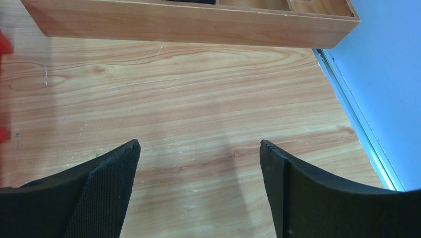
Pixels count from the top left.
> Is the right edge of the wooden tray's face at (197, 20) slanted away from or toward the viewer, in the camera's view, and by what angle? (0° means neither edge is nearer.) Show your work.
Normal (right, down, forward): (0.12, 0.91, -0.39)
Result: 7 degrees away
